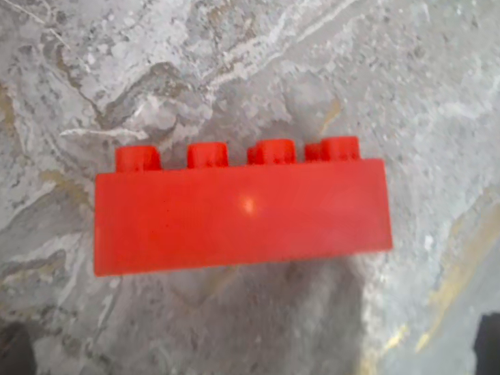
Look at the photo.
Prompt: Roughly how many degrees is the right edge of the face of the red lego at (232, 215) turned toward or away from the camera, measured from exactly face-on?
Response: Away from the camera by 5°.

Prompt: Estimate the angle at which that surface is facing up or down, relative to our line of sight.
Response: Down by 4°.

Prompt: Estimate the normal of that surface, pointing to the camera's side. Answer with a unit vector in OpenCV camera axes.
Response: (0.13, 0.02, -0.99)

